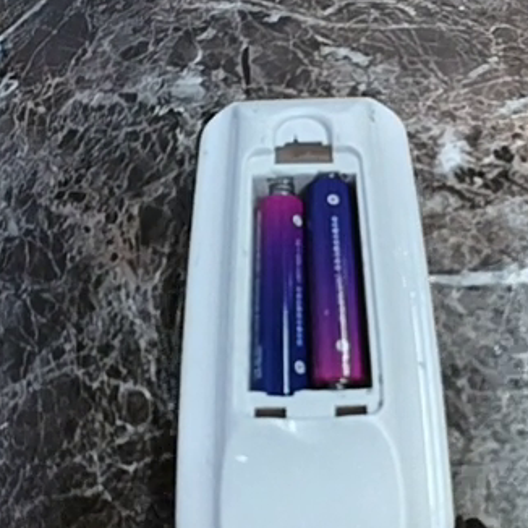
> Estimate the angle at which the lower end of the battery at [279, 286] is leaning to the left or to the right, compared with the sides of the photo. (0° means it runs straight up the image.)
0°
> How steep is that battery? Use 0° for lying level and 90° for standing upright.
3°
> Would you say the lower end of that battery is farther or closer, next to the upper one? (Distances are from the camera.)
Closer
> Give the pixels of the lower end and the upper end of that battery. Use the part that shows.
[279, 394] and [280, 178]
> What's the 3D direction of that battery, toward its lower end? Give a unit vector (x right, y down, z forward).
x=-0.02, y=0.88, z=-0.48
